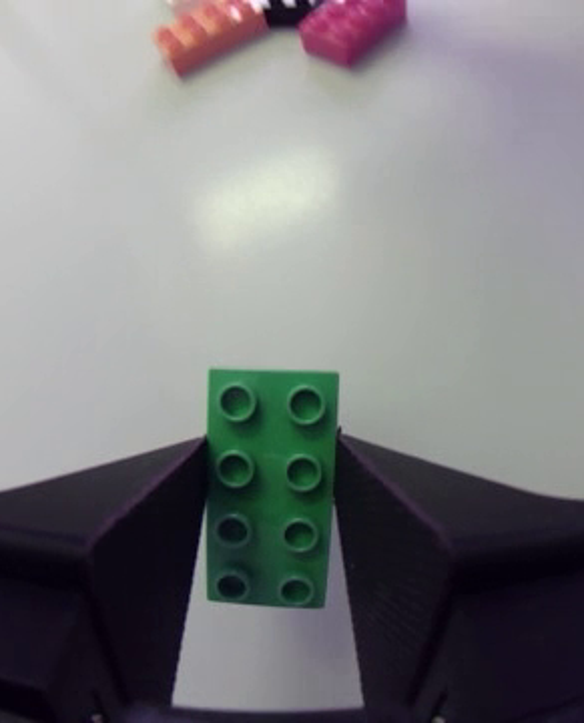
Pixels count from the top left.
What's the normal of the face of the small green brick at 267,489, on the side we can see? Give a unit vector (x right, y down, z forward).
(-0.05, -0.07, -1.00)

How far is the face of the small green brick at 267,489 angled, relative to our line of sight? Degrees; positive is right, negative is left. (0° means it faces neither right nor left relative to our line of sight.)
-6

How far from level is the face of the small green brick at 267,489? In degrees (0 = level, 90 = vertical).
9 degrees.

